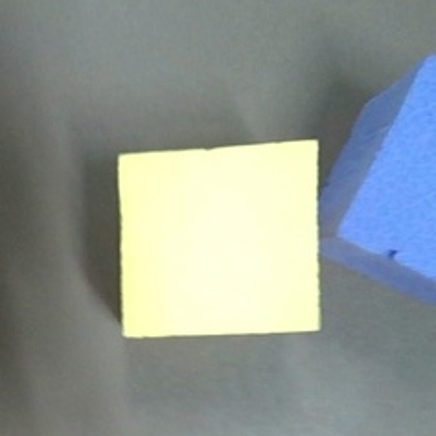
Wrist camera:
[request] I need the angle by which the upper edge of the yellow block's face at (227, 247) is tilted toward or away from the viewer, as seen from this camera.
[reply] 3° away from the viewer
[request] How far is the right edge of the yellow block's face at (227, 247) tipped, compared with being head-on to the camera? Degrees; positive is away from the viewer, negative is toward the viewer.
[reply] 8
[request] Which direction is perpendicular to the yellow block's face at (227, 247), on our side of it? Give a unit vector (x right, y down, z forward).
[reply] [0.13, -0.08, -0.99]
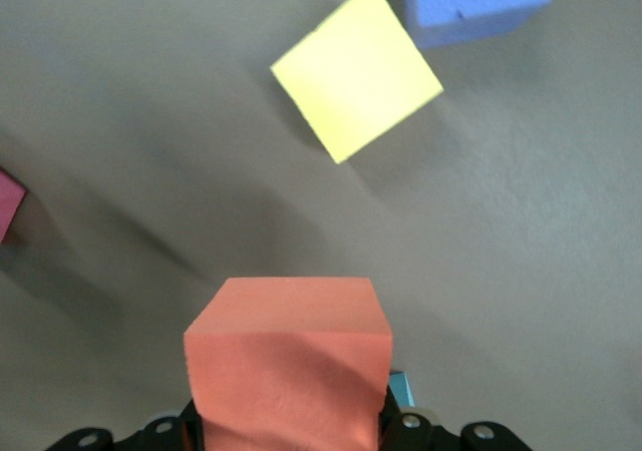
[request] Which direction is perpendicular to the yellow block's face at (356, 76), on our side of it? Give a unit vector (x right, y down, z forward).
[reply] [-0.13, 0.22, -0.97]
